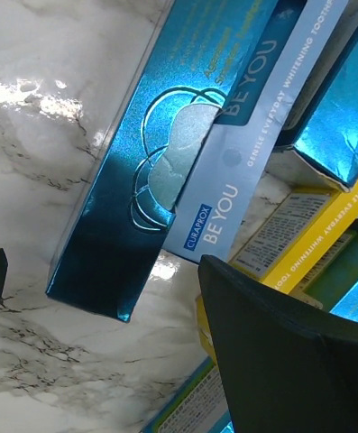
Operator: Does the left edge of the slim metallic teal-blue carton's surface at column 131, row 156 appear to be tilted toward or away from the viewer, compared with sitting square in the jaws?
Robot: toward the viewer
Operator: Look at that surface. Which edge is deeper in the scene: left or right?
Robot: the right edge
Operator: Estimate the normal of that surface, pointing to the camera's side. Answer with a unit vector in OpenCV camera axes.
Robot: (0.32, 0.15, -0.93)
